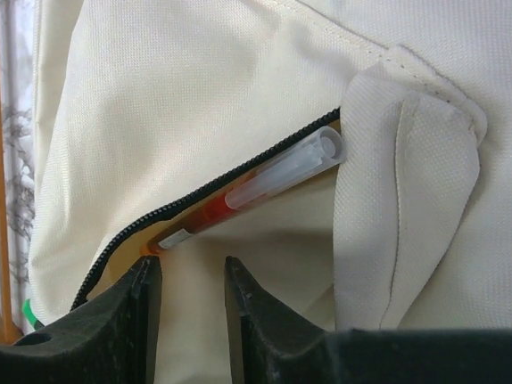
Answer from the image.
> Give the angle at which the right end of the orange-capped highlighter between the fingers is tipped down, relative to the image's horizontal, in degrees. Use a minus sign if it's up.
-30
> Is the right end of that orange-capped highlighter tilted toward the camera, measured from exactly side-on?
Yes
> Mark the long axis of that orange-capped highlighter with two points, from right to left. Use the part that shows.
342,137 and 142,252
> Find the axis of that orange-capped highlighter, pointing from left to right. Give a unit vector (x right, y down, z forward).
x=0.71, y=-0.40, z=-0.58
